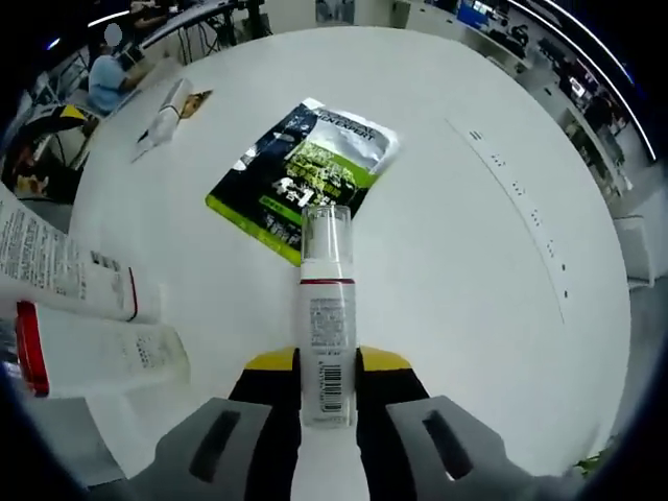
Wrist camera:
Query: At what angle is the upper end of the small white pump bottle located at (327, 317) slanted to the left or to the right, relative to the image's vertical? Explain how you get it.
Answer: Ends: upper (327, 205); lower (328, 428)
Result: 0 degrees.
